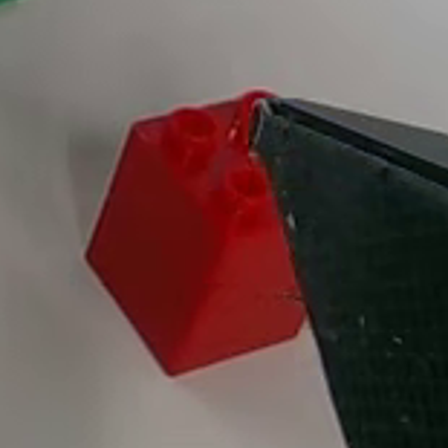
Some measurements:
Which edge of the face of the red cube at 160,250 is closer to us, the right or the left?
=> right
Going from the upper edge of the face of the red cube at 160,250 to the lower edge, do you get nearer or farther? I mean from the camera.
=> farther
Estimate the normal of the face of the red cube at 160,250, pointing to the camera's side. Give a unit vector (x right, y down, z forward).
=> [-0.78, 0.21, -0.59]
